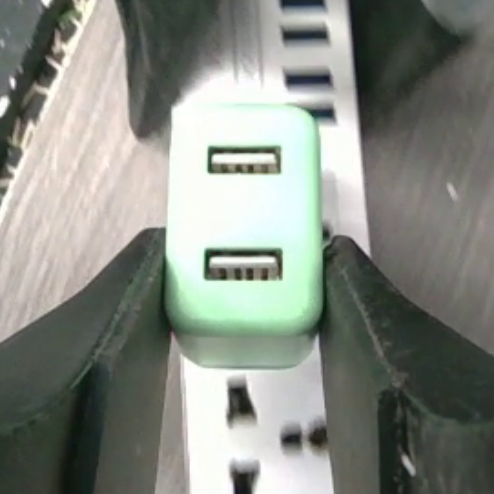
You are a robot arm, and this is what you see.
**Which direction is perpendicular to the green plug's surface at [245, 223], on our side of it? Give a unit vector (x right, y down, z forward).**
(-0.03, -0.25, -0.97)

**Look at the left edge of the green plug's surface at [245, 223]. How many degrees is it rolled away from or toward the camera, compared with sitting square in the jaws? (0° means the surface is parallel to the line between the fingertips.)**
Away by 1 degree.

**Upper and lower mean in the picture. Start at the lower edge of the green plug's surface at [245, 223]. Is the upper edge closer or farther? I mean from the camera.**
Farther.

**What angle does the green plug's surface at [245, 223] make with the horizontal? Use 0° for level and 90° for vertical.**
17 degrees.

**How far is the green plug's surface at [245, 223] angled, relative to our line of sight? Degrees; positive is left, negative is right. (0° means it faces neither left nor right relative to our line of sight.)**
2

